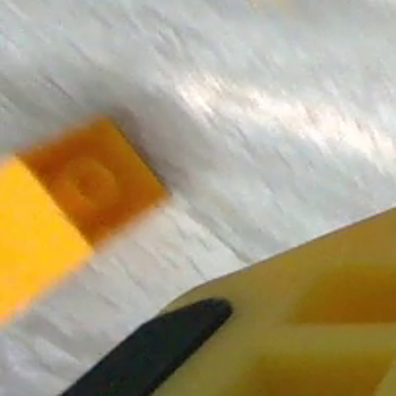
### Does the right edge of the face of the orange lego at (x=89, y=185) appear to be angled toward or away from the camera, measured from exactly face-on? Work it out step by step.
Normal (right, down, forward): x=0.63, y=-0.47, z=-0.62
Result: away

